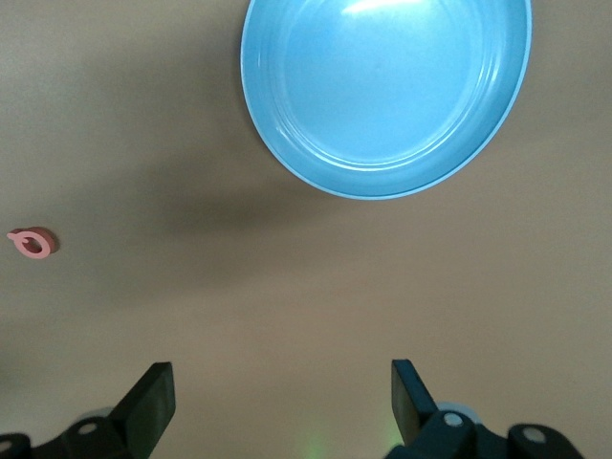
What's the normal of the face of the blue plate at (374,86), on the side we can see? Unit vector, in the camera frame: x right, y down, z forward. [-0.02, 0.49, -0.87]
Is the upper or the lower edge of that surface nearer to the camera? the upper edge
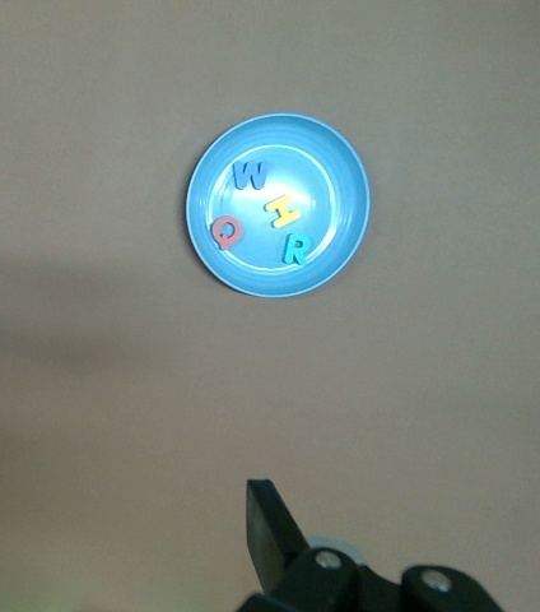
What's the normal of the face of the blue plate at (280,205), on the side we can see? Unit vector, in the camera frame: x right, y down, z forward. [0.20, 0.16, -0.97]
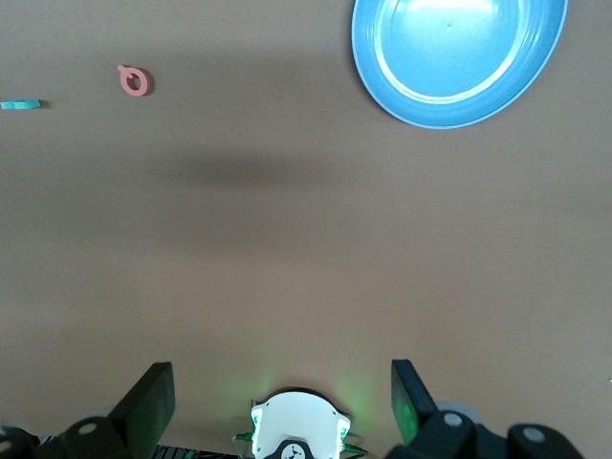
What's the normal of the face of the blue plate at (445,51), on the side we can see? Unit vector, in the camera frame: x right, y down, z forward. [-0.12, 0.44, -0.89]
